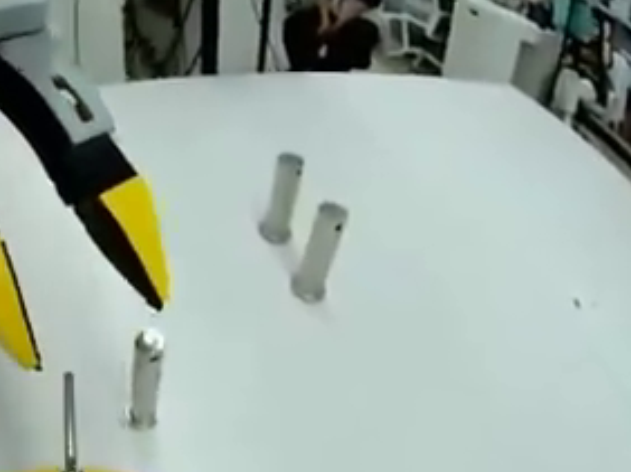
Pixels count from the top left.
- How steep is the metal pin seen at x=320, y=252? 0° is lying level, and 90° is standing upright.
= 89°
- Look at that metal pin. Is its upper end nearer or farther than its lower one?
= nearer
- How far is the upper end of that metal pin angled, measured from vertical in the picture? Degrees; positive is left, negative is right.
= -18
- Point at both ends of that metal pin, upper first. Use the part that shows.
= x=335, y=203 and x=303, y=300
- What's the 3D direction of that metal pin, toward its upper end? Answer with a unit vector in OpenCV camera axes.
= (0.26, -0.79, -0.56)
